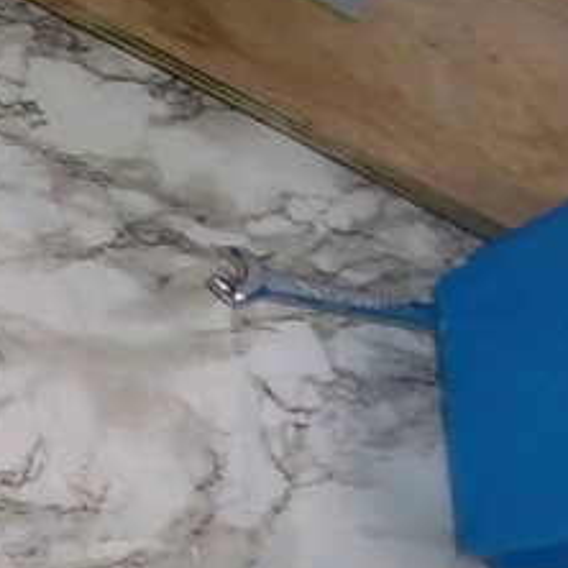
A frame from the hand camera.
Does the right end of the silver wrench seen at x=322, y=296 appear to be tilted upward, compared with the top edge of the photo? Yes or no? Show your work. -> Ends: right x=439, y=321; left x=211, y=273
Result: No.
